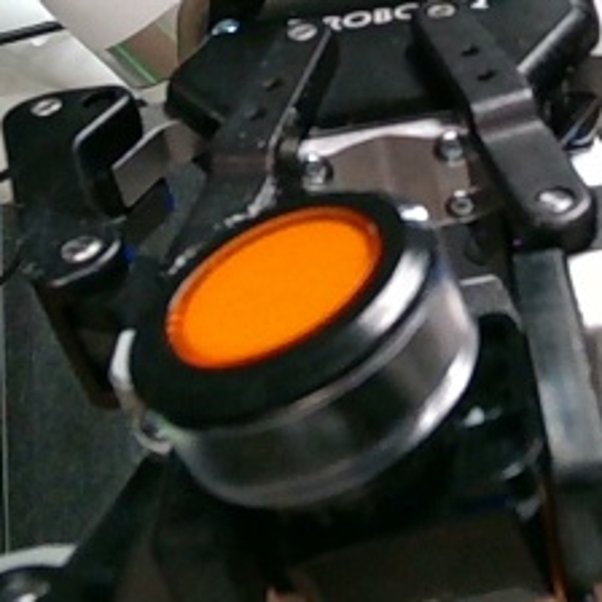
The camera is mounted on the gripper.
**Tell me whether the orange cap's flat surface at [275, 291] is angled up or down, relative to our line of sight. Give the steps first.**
Normal (right, down, forward): x=-0.40, y=-0.71, z=-0.58
Result: Up.

